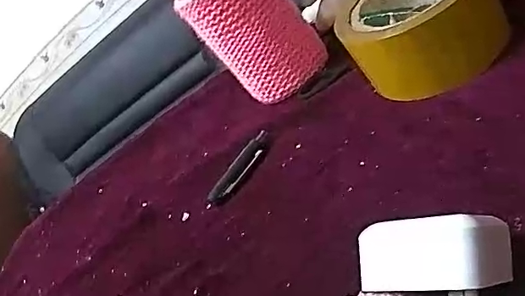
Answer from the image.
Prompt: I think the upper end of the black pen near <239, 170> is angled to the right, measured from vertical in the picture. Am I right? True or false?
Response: True.

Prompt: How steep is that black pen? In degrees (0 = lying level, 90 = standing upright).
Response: 0 degrees.

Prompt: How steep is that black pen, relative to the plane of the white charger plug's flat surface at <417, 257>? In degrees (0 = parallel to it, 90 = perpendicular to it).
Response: 29 degrees.

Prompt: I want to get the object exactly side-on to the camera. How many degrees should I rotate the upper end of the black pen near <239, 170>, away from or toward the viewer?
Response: Turn it toward the viewer by 19 degrees.

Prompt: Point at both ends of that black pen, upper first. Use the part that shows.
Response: <268, 134> and <210, 206>

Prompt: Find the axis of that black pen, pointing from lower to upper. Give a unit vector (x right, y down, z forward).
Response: x=0.58, y=-0.72, z=0.39

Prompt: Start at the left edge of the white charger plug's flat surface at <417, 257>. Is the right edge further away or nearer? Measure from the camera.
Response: Nearer.

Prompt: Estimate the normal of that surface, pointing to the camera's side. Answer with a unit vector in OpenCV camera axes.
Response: x=-0.73, y=-0.25, z=-0.63

